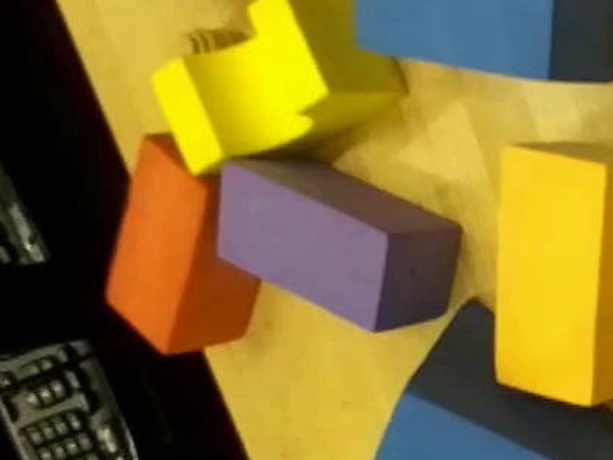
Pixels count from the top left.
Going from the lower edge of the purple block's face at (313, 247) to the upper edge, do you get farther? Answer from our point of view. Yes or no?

No.

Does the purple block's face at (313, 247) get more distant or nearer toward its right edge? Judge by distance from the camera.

Nearer.

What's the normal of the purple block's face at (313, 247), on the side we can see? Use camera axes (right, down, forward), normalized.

(-0.73, 0.11, -0.68)

